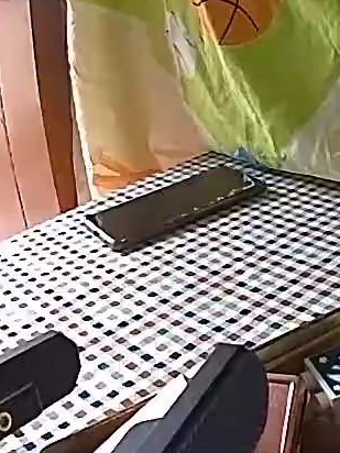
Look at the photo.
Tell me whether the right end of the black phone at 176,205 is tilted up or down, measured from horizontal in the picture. up
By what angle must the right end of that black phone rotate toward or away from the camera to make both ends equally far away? turn it toward the camera by 25°
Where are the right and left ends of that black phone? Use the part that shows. 259,172 and 94,238
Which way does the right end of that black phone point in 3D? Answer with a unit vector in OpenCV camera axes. (0.85, -0.35, 0.40)
